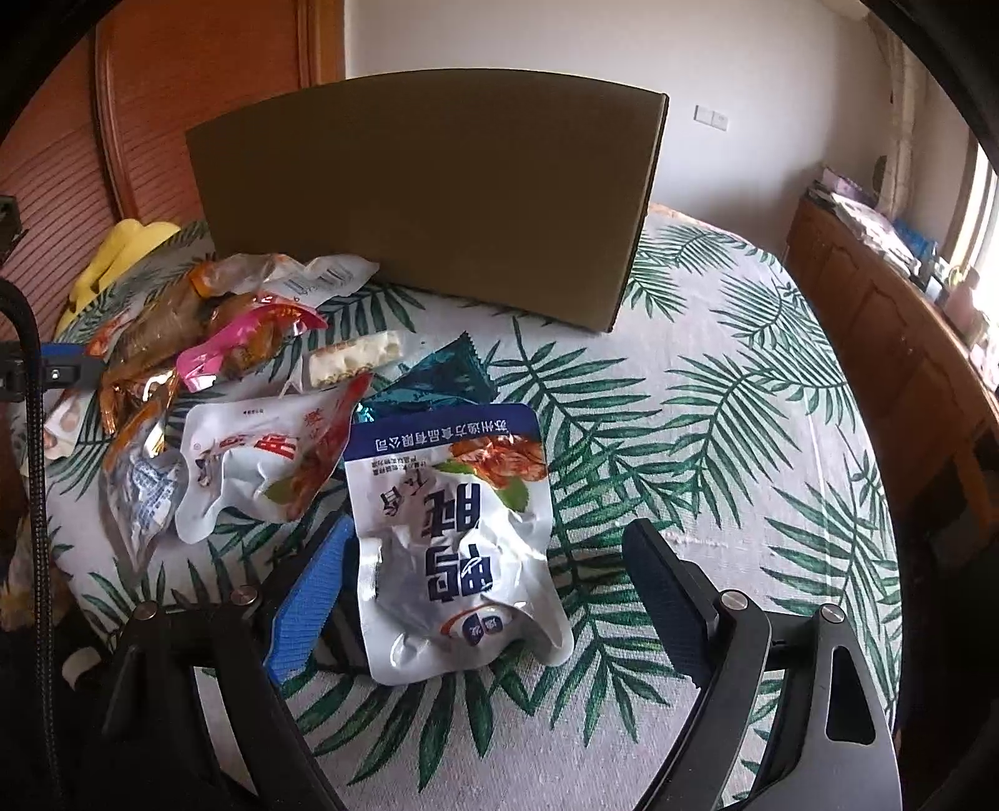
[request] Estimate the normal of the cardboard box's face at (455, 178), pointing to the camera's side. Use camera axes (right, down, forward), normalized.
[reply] x=-0.32, y=0.73, z=-0.60
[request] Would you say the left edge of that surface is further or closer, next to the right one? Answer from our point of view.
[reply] Further.
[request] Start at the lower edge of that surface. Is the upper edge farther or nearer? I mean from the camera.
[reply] Nearer.
